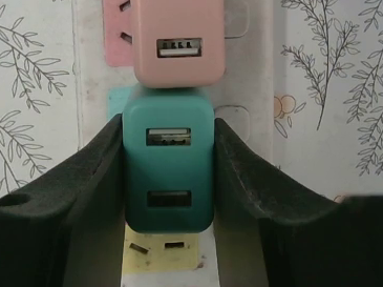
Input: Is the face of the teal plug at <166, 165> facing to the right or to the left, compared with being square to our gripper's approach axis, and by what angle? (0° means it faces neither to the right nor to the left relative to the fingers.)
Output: 1° right
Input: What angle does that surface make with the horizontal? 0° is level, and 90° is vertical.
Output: 5°
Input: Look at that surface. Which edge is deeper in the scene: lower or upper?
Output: lower
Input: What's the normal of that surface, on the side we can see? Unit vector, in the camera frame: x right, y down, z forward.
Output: x=0.04, y=0.25, z=-0.97
